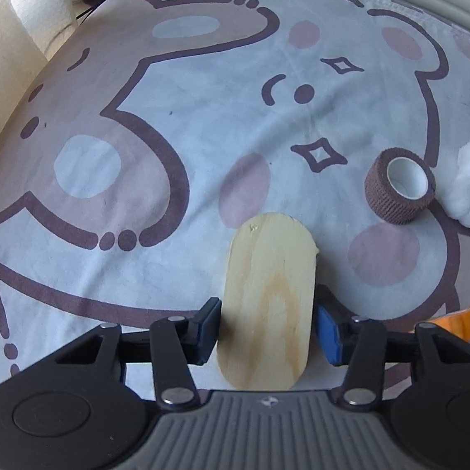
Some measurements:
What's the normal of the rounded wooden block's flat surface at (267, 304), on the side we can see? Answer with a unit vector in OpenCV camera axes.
(-0.12, -0.27, -0.95)

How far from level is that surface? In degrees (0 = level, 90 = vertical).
5°

